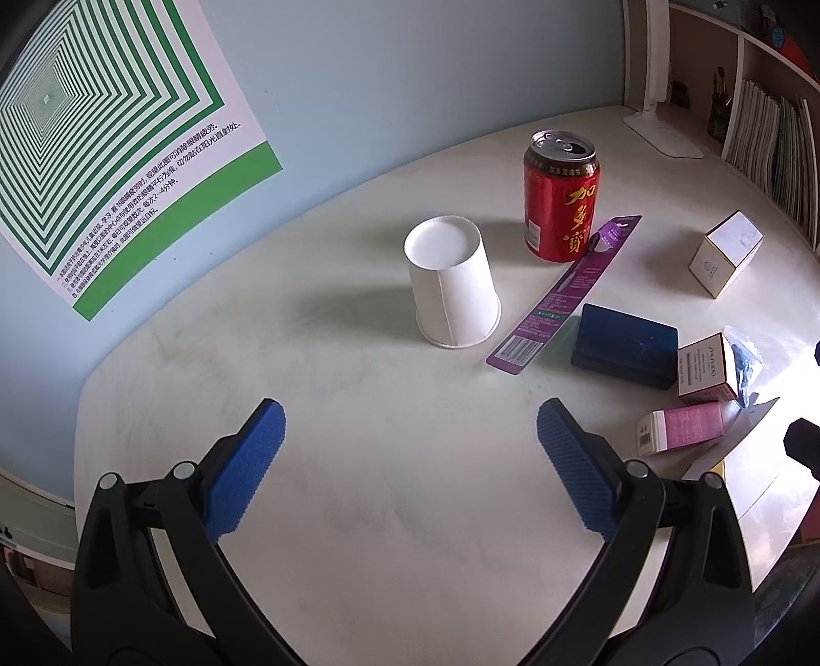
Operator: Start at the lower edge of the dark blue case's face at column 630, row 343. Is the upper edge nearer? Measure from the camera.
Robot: no
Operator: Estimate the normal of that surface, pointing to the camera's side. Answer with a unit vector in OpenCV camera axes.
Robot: [-0.25, -0.50, -0.83]
